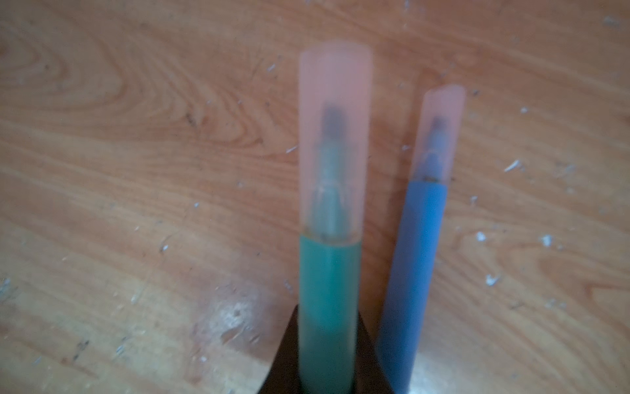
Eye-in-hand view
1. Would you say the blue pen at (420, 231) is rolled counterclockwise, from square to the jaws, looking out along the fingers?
no
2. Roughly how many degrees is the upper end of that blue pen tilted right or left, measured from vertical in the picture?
11 degrees right
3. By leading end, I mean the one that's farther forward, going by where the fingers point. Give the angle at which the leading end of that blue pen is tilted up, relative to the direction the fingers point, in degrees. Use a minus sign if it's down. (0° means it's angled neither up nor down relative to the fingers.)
59
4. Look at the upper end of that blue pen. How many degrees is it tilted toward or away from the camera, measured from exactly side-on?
1 degree away
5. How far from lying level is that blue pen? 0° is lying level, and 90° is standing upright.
4 degrees
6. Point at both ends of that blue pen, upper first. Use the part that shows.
(448, 84) and (389, 389)
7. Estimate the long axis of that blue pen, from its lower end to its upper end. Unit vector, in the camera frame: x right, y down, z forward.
x=0.24, y=-0.97, z=0.04
